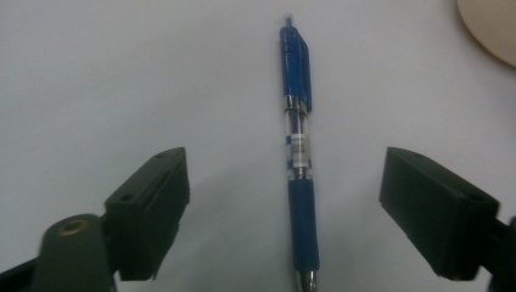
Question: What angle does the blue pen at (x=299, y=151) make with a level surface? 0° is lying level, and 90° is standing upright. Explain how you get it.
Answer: Ends: upper (x=292, y=15); lower (x=305, y=291)
Axis, lower to upper (right, down, forward): [0.00, -0.95, 0.32]
Up: [0.04, -0.29, -0.95]
Result: 1 degree

